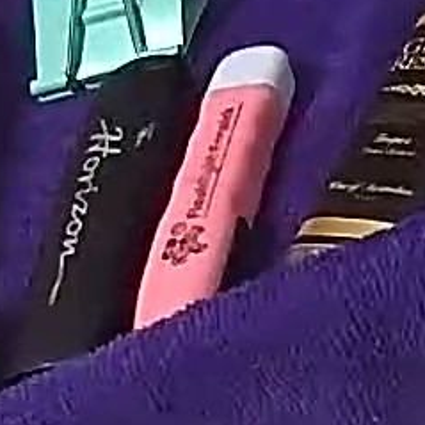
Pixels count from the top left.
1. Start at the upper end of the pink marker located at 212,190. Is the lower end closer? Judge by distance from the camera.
yes
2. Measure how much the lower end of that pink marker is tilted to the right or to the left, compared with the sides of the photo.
22° left
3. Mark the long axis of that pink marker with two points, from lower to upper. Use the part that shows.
159,337 and 274,47
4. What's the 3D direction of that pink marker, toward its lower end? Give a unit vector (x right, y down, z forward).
(-0.27, 0.71, -0.65)
